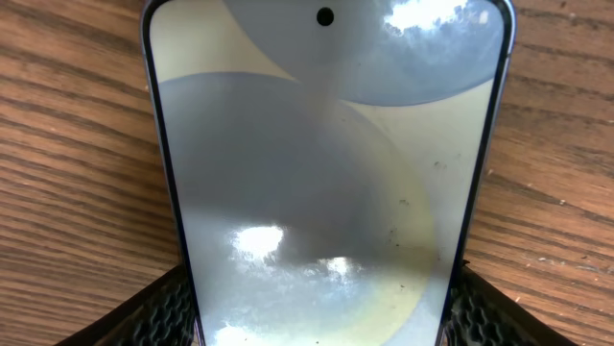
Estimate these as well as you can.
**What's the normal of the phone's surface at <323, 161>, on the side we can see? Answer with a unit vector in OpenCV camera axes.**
x=-0.03, y=0.43, z=-0.90

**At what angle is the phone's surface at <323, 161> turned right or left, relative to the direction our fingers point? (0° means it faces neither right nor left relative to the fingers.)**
2 deg left

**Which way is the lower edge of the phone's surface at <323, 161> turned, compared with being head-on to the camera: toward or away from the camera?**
away from the camera

